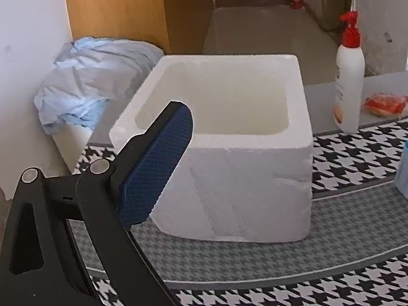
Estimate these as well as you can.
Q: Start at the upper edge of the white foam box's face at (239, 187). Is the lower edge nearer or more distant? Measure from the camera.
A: more distant
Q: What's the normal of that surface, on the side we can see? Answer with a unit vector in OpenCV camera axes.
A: (-0.18, 0.69, -0.70)
